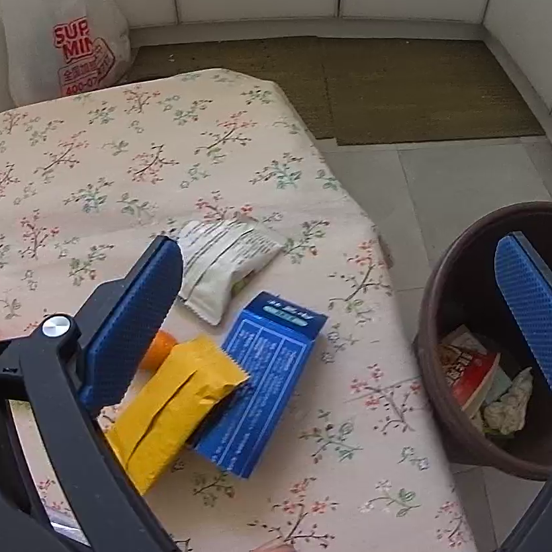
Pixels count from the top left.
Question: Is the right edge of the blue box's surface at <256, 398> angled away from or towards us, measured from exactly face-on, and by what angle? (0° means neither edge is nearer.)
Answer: Towards by 6 degrees.

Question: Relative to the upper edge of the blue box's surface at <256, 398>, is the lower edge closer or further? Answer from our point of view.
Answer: Closer.

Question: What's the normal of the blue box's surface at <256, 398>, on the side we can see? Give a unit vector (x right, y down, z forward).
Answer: x=-0.05, y=-0.46, z=-0.89

